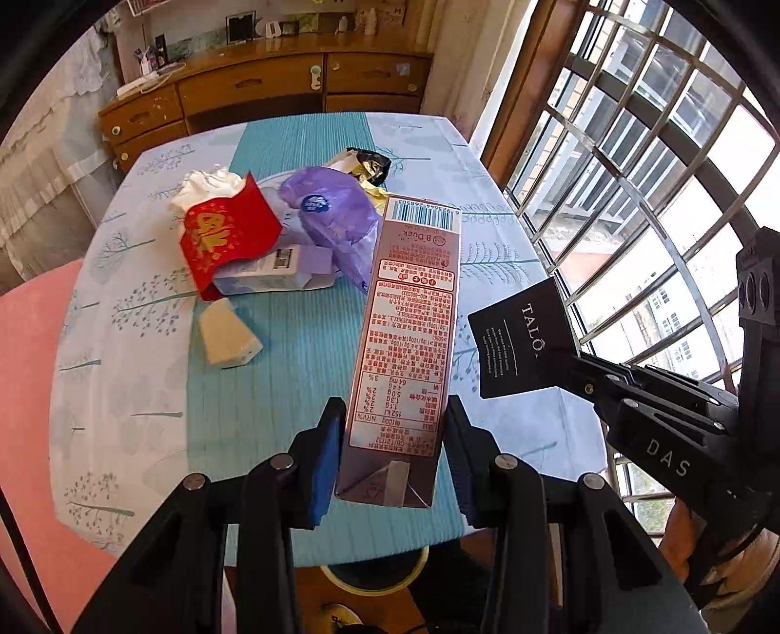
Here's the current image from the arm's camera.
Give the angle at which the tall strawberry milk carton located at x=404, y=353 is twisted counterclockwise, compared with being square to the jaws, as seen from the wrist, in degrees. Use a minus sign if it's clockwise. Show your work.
Ends: upper x=420, y=197; lower x=385, y=507
Axis, lower to upper (right, down, forward): [0.12, -0.95, 0.30]
Fingers: [-0.02, -0.23, 0.97]
Result: -8
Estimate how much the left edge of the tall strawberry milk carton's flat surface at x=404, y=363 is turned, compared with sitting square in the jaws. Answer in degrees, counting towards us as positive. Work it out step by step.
Normal (right, down, forward): [0.11, -0.29, -0.95]
Line between the fingertips: [1.00, 0.01, 0.02]
Result: 5
